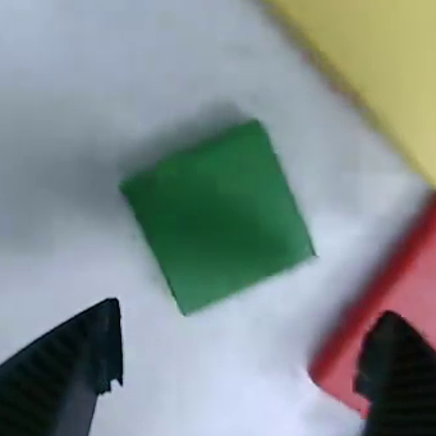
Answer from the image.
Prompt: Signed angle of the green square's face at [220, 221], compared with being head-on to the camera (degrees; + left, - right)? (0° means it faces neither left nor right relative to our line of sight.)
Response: -11

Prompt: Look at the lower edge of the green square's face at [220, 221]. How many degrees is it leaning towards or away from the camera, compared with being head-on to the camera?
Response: 13 deg away

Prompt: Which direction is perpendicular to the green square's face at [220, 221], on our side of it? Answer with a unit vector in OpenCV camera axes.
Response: x=0.18, y=0.21, z=-0.96

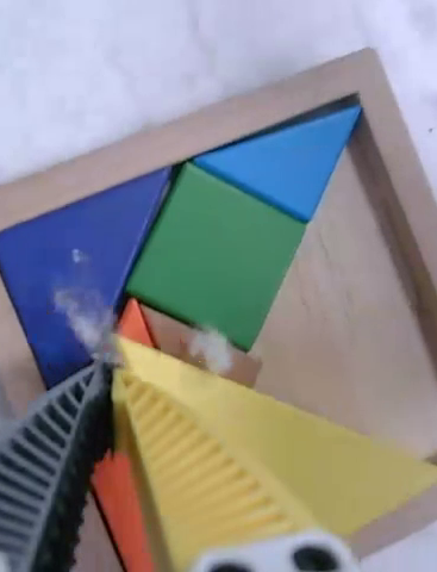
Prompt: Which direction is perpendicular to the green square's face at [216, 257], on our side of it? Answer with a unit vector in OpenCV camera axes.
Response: x=0.25, y=-0.04, z=-0.97

